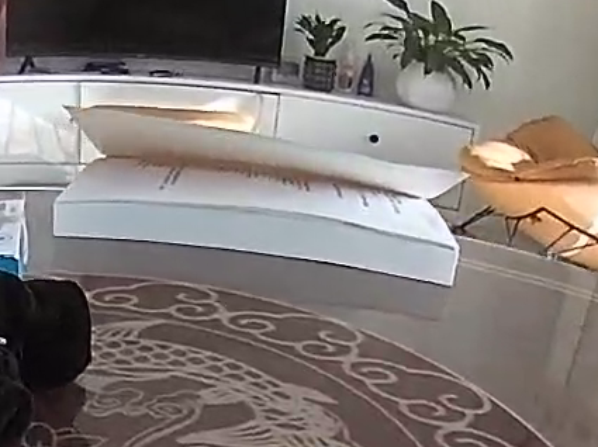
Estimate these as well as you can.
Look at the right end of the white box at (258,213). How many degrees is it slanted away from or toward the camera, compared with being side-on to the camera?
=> toward by 2°
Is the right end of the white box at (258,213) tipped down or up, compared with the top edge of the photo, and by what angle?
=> down by 8°
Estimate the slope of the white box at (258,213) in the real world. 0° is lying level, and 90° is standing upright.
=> 0°
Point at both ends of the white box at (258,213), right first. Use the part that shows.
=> (460,252) and (54,196)
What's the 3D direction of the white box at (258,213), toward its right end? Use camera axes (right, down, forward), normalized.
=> [0.99, 0.15, 0.01]
